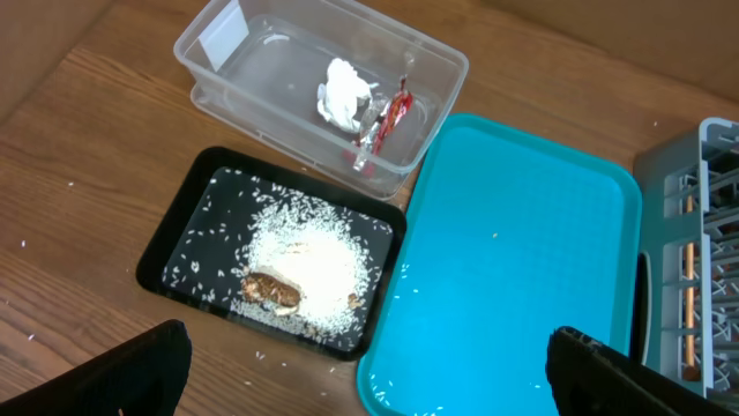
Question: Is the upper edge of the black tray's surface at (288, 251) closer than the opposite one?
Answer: nope

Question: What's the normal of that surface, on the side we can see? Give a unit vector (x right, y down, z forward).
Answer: [0.09, -0.33, -0.94]

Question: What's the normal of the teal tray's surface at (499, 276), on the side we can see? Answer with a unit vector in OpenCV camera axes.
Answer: [0.09, -0.33, -0.94]

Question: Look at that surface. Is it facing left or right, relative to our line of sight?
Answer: right

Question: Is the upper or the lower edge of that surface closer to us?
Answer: lower

